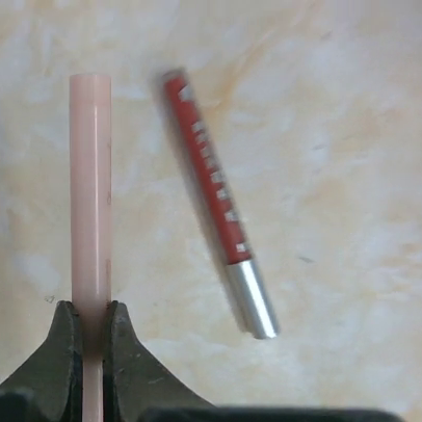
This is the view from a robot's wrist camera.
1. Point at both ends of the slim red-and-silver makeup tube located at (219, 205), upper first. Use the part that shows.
(172, 71) and (266, 339)
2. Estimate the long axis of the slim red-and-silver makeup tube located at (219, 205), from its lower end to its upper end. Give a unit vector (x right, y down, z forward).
[-0.33, -0.93, -0.14]
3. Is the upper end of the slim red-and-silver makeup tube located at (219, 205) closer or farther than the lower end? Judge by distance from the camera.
Closer.
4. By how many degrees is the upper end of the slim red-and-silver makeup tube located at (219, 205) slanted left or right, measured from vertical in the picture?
Left by 19 deg.
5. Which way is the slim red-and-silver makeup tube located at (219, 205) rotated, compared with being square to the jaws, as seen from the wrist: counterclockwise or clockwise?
Counterclockwise.
